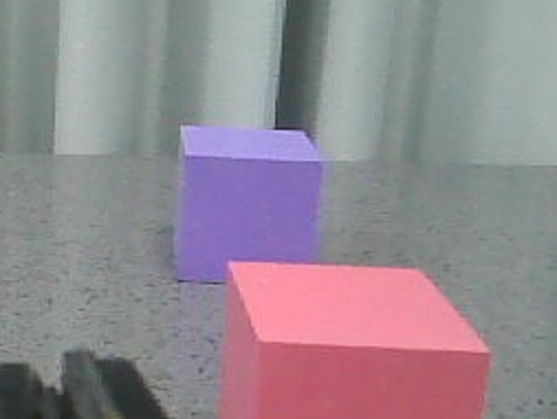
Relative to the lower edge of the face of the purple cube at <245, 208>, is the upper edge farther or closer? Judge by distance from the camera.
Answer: Closer.
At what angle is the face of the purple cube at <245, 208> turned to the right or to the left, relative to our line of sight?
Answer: 5 deg right.
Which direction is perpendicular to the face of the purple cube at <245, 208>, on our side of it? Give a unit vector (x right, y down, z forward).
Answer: x=0.12, y=0.31, z=-0.94
